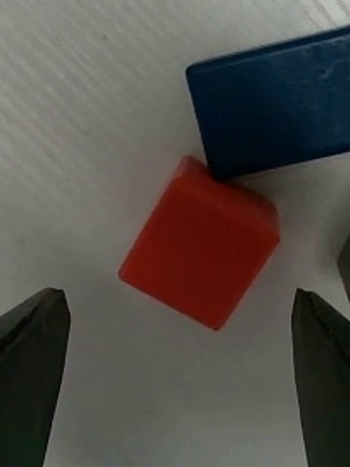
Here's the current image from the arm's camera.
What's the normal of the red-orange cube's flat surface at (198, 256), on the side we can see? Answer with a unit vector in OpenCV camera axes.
x=-0.12, y=0.26, z=-0.96
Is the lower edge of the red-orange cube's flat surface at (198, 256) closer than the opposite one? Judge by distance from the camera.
no
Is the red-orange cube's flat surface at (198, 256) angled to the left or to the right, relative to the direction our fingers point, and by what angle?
to the left by 5°
